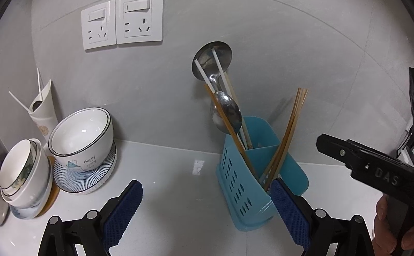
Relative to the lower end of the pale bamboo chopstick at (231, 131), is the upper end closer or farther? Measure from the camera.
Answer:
Closer.
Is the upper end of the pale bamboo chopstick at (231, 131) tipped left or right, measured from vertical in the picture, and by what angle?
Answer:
28° left.
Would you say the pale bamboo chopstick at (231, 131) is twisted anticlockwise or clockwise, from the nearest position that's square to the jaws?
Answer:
Anticlockwise.
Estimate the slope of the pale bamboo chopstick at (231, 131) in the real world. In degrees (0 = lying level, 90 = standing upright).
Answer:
46°.
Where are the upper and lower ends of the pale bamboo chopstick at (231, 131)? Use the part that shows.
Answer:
(205, 84) and (256, 179)
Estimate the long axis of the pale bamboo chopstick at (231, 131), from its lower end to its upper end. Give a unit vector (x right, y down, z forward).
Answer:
x=-0.50, y=-0.84, z=-0.20
